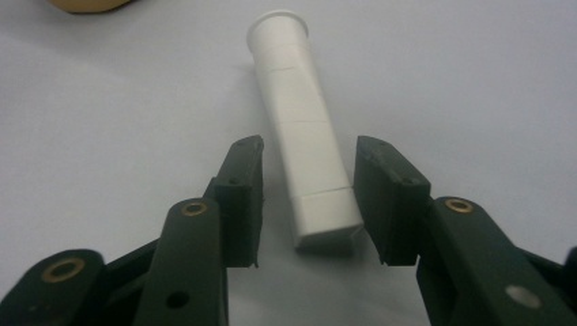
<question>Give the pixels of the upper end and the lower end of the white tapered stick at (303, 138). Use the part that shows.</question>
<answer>(269, 12) and (336, 258)</answer>
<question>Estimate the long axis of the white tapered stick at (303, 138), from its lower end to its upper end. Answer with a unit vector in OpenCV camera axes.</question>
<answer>(-0.22, -0.90, 0.38)</answer>
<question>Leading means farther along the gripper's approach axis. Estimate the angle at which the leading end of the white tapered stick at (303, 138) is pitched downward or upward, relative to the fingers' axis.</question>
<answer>upward by 49 degrees</answer>
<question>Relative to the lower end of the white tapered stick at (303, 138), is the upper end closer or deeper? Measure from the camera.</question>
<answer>deeper</answer>
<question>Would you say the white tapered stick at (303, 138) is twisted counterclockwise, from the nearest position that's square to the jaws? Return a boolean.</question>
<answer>true</answer>
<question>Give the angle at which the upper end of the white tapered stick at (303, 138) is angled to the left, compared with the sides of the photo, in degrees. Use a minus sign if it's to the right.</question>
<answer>15</answer>
